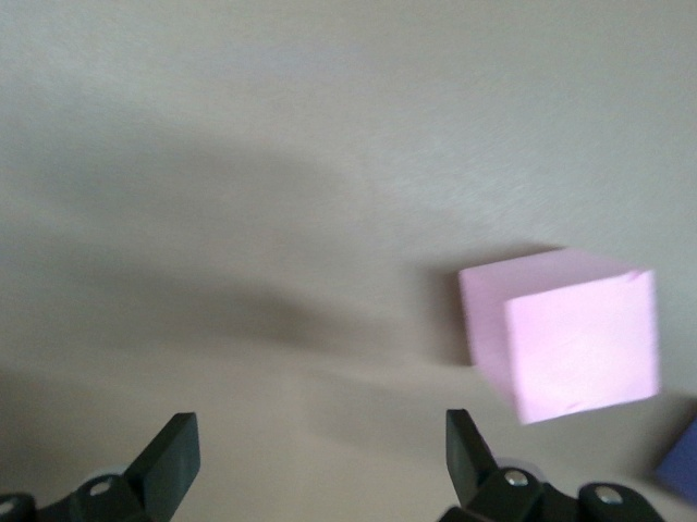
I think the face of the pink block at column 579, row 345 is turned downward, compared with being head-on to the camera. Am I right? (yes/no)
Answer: yes
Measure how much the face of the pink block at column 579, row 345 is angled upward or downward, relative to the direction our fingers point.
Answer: 5 deg down
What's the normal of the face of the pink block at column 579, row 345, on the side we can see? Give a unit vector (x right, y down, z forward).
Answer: (0.06, 0.20, -0.98)
